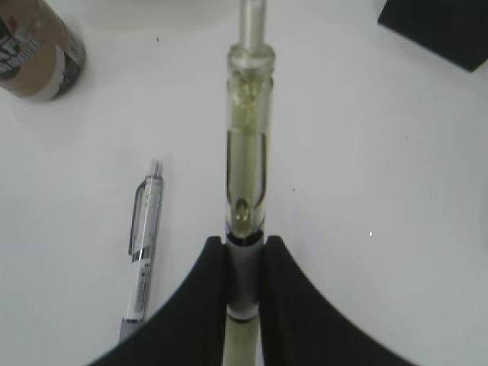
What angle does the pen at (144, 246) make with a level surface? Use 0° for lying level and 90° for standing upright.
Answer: 2°
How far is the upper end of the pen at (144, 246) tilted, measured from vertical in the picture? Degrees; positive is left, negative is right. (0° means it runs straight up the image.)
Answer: -6
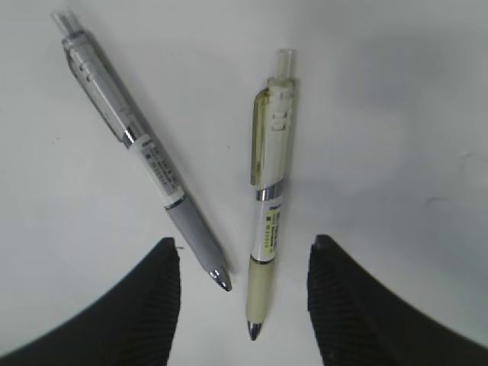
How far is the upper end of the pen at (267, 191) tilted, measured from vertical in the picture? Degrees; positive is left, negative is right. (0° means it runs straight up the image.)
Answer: -4
